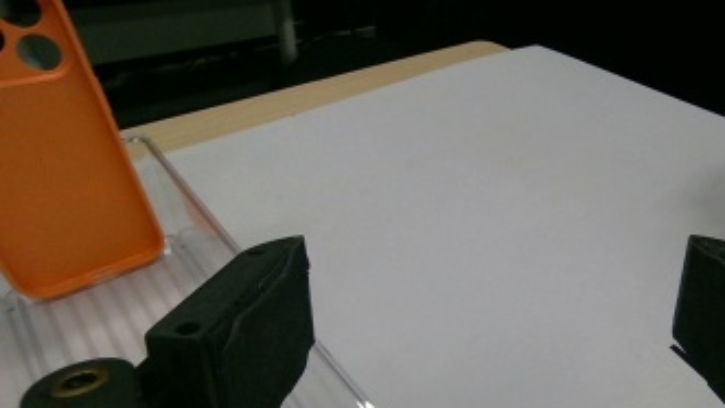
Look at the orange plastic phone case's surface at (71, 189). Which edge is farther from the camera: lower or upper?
The lower edge
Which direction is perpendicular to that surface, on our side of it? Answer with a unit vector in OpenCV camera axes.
[0.48, 0.33, -0.81]
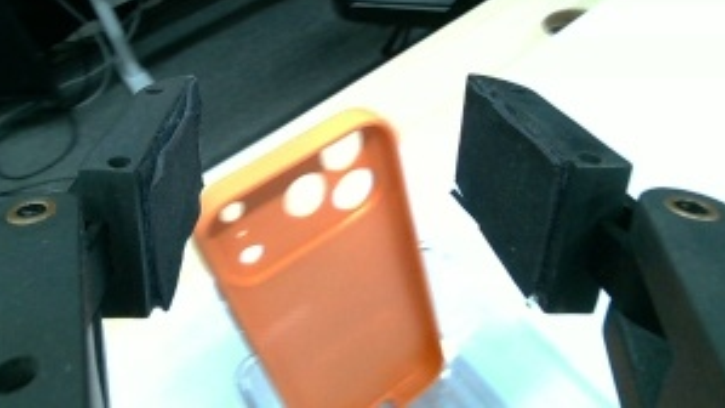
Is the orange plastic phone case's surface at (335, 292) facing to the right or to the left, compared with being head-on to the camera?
To the right
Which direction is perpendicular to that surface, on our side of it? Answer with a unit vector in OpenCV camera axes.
[0.52, 0.47, -0.71]
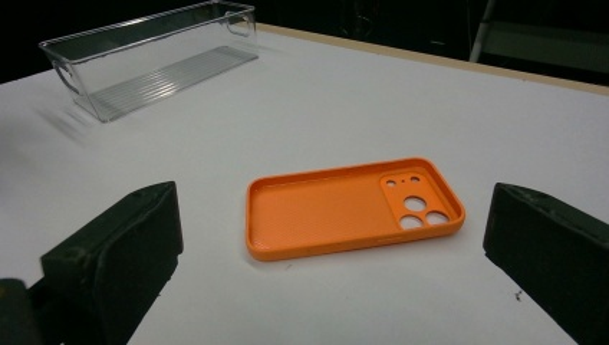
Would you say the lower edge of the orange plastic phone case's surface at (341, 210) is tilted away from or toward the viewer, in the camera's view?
Toward the viewer
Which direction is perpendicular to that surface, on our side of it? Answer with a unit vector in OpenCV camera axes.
[-0.05, -0.75, -0.66]
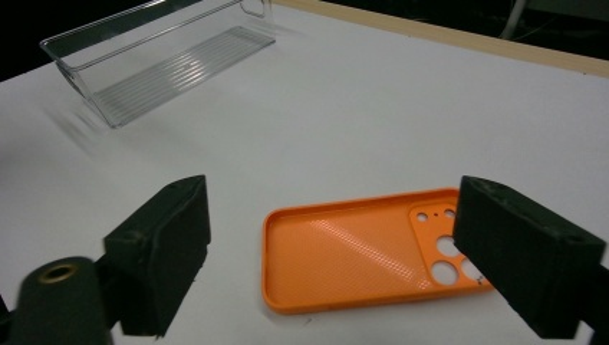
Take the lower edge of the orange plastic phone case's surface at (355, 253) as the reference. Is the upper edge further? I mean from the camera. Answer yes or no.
Yes
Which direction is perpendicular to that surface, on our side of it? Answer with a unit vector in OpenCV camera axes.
[-0.09, -0.66, -0.75]
